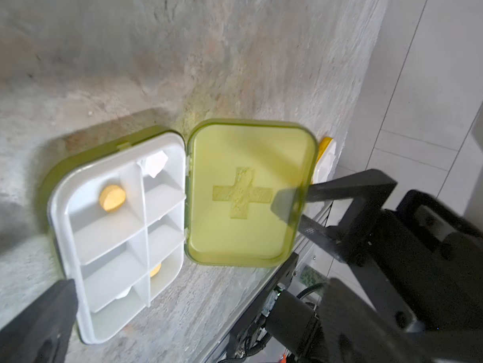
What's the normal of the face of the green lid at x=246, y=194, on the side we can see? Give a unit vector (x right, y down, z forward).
[0.22, 0.53, -0.82]
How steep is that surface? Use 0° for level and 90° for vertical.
43°
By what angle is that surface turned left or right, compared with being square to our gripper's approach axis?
right by 4°
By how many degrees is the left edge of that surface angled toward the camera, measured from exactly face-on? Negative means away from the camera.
16
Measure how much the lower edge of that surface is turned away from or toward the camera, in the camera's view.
away by 35°
